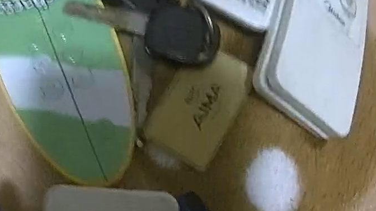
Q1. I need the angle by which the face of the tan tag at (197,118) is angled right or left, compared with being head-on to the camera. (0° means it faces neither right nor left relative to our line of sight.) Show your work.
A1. Normal (right, down, forward): (0.14, -0.27, -0.95)
Result: 10 deg right

